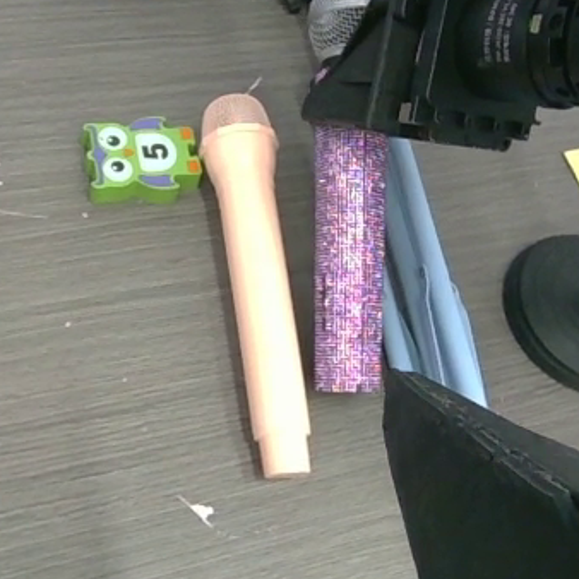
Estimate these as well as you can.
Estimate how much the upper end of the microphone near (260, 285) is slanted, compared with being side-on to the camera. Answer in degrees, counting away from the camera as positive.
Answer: 20
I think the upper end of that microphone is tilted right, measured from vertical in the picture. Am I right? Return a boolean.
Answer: false
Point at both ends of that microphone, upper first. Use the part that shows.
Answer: (231, 94) and (288, 476)
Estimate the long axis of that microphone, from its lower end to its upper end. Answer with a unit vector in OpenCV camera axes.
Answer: x=-0.15, y=-0.94, z=0.31
